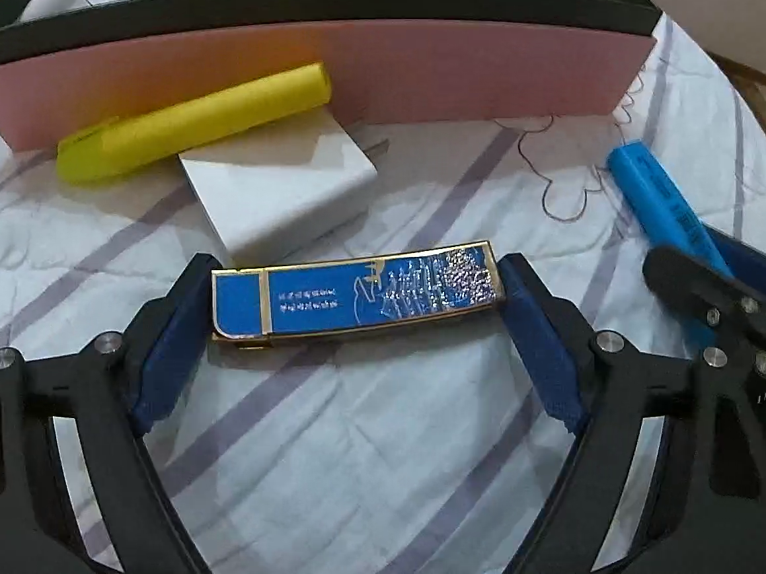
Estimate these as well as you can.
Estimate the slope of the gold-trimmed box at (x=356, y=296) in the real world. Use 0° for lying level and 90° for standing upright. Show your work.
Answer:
Ends: left (x=211, y=311); right (x=501, y=268)
Axis, right to left (right, down, forward): x=-0.97, y=0.15, z=-0.20
Up: x=0.13, y=-0.33, z=-0.93
Result: 0°
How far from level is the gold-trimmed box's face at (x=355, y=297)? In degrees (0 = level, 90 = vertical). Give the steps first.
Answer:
Normal (right, down, forward): x=0.16, y=-0.24, z=-0.96
Up: x=0.13, y=-0.33, z=-0.93
Result: 5°
